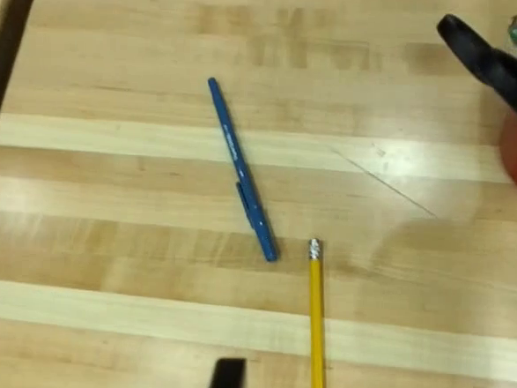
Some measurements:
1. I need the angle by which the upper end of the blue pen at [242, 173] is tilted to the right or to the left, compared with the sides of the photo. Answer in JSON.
{"direction": "left", "degrees": 18}
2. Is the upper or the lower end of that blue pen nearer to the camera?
The lower end.
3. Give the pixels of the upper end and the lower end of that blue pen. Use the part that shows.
[211, 77] and [271, 262]
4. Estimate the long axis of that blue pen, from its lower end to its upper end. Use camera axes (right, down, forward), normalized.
[-0.28, -0.84, 0.47]
